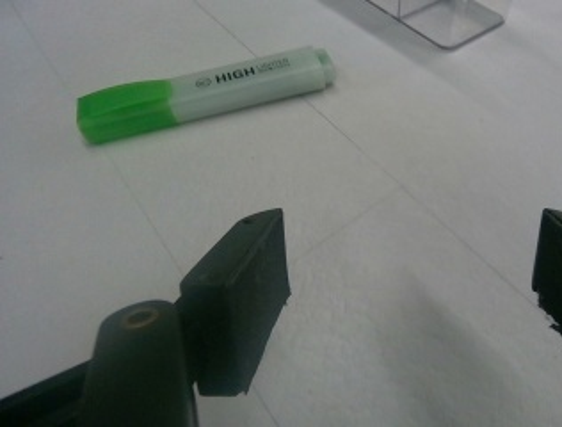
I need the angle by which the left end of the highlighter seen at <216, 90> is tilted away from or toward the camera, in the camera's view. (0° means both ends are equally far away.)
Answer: 3 degrees away from the camera
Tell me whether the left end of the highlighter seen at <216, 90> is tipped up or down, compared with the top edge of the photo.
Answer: Down
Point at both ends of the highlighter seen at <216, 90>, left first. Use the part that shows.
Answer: <78, 124> and <332, 62>
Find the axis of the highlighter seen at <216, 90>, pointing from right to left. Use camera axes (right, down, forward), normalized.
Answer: [-0.95, 0.32, -0.01]
